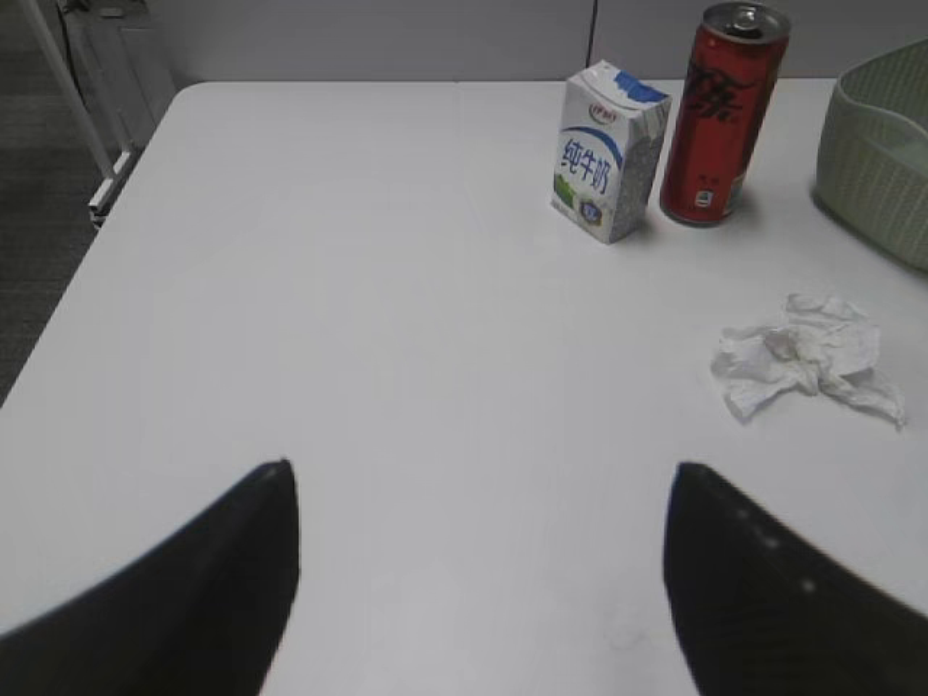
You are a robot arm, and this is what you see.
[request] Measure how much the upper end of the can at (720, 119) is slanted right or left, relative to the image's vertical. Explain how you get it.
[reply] Ends: upper (752, 3); lower (692, 224)
Result: 15 deg right
